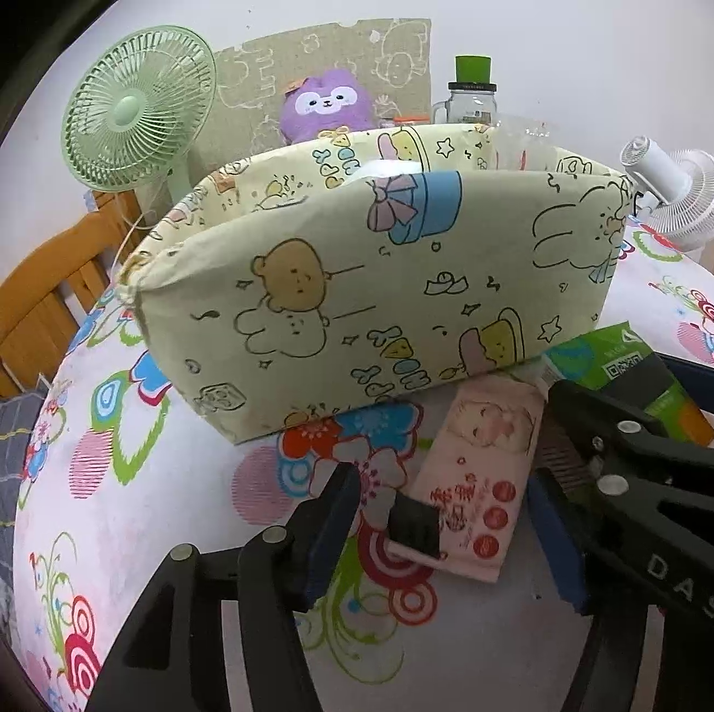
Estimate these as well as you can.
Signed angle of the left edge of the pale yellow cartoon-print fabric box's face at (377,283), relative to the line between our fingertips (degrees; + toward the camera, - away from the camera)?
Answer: 21
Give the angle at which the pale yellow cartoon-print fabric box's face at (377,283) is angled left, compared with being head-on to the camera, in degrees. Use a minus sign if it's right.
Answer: -16
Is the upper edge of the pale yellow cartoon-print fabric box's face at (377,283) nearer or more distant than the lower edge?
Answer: nearer
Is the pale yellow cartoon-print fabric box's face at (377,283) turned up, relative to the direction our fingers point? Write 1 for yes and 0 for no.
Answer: 0
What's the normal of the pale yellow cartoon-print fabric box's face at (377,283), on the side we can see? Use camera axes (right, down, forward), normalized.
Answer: [0.20, 0.68, -0.71]
